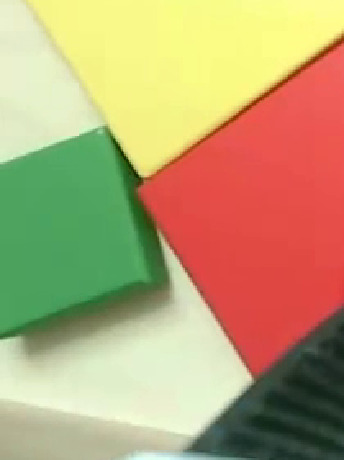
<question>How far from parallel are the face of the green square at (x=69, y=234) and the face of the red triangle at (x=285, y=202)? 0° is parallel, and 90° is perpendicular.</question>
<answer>3 deg.</answer>
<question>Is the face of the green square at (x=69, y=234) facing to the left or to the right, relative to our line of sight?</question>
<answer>Left.</answer>
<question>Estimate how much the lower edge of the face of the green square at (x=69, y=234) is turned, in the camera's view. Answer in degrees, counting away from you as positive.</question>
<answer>-1</answer>
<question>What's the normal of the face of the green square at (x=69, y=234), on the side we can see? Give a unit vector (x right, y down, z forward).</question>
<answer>(-0.52, -0.01, -0.86)</answer>
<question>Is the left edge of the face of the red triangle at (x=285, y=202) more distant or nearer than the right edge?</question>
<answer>More distant.</answer>
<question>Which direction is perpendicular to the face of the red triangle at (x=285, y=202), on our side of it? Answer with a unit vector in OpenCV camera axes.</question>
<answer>(-0.47, 0.02, -0.88)</answer>
